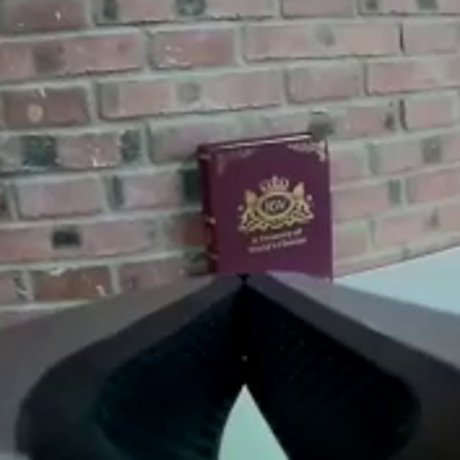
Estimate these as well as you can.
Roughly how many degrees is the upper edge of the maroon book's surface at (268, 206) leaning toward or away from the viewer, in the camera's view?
toward the viewer by 17 degrees
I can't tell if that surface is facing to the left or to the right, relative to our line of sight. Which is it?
to the right
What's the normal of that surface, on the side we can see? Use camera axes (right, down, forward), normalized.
(0.23, 0.34, -0.91)
